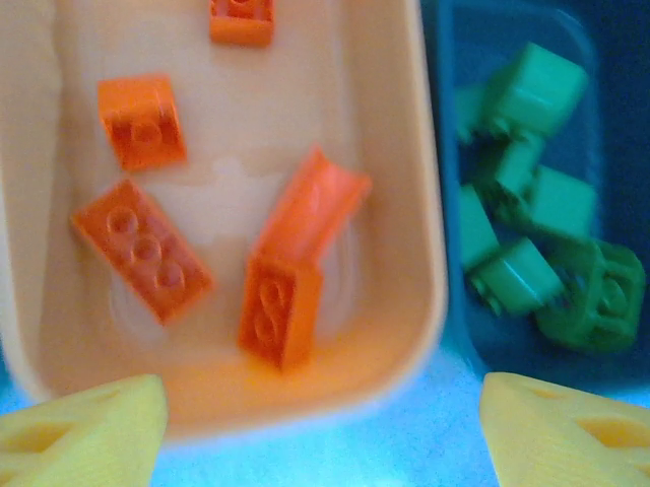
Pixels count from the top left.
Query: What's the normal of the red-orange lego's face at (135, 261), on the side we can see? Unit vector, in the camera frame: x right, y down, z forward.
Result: x=0.17, y=0.12, z=-0.98
